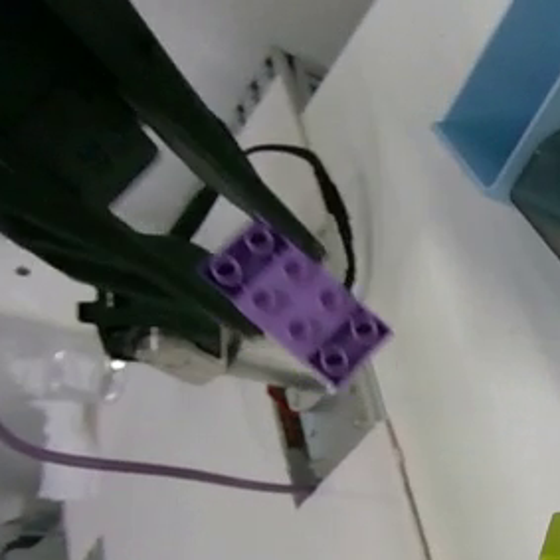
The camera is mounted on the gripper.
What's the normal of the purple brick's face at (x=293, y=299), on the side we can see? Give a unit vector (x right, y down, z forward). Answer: (-0.10, -0.28, -0.96)
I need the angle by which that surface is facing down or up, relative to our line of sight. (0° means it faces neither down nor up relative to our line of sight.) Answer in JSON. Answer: {"direction": "up", "degrees": 15}
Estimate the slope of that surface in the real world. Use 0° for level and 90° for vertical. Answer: 56 deg
